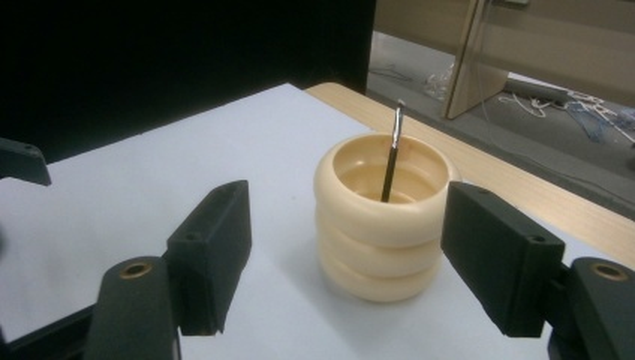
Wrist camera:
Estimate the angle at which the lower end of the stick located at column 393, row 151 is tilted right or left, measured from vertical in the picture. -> 10 deg left
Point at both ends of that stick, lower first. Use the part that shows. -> column 384, row 202 and column 402, row 100
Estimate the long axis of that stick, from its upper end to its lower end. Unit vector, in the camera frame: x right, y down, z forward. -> (-0.16, 0.98, 0.07)
